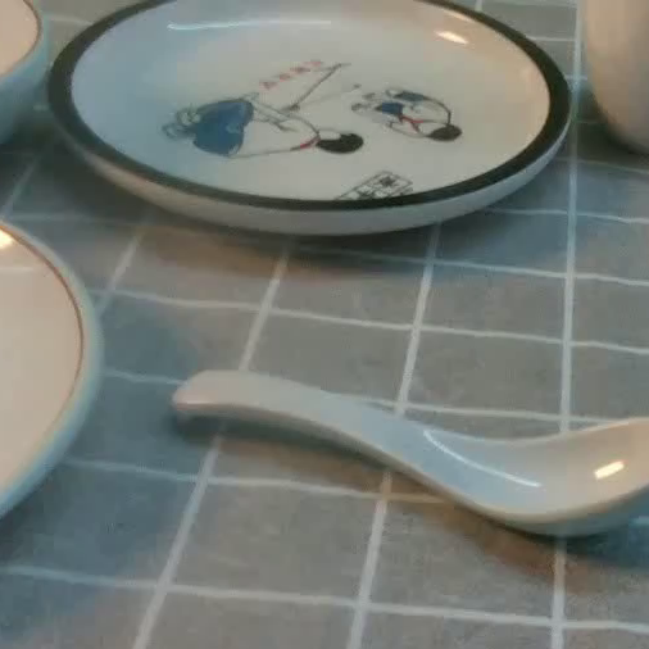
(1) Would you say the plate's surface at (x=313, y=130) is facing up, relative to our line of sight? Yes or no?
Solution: Yes
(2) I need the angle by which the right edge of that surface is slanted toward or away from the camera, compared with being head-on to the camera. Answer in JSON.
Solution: {"direction": "toward", "degrees": 3}
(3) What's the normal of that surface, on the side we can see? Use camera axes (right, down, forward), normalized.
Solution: [-0.03, -0.78, -0.63]
